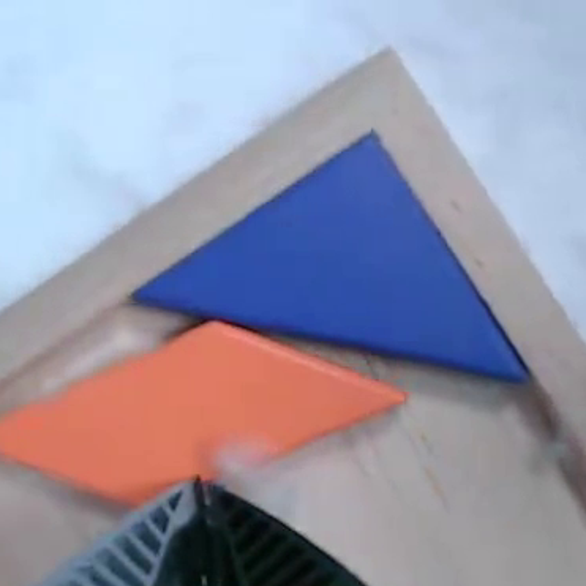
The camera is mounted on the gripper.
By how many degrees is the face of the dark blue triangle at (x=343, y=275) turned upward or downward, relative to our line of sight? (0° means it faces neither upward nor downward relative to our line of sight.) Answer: Upward by 1 degree
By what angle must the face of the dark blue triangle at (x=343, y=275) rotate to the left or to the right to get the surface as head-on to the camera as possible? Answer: Turn it to the left by 5 degrees
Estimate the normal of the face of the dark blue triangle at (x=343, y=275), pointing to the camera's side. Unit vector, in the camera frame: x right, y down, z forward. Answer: (0.01, 0.00, -1.00)
